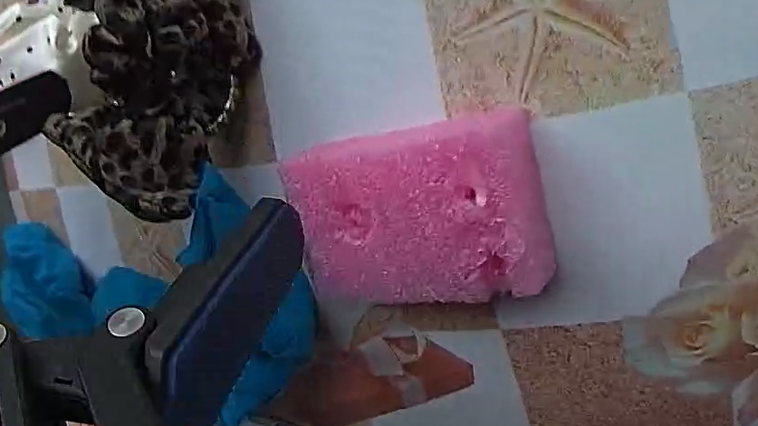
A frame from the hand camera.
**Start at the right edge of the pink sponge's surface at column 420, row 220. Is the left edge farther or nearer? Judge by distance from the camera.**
Farther

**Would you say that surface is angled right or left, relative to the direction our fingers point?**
Left

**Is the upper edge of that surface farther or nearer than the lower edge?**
Nearer

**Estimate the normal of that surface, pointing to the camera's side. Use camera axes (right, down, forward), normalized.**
x=-0.49, y=0.37, z=-0.79

